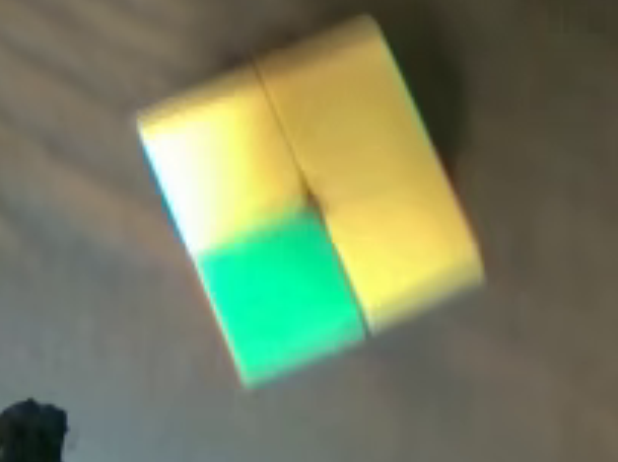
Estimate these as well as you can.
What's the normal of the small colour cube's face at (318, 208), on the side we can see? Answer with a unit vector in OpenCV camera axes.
x=0.06, y=-0.03, z=-1.00
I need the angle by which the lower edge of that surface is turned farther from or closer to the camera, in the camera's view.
Closer to the camera by 3 degrees
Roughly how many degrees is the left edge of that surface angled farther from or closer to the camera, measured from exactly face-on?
Closer to the camera by 4 degrees
